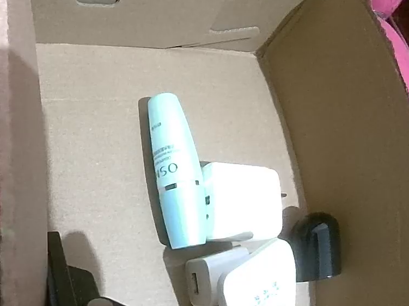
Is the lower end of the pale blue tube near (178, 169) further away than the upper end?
no
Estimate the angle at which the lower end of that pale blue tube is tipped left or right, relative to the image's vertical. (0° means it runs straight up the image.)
right by 8°
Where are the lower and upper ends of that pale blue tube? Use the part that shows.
(186, 247) and (163, 93)
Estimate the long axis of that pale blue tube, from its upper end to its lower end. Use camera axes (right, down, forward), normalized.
[0.18, 0.94, -0.29]
